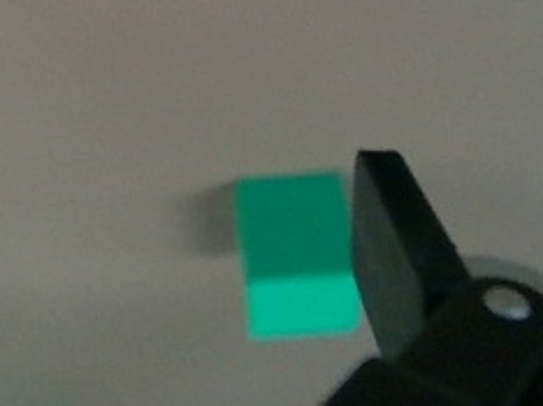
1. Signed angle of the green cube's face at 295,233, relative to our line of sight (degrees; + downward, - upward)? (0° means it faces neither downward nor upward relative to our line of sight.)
-30
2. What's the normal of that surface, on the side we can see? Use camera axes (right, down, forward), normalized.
(-0.01, -0.52, -0.85)
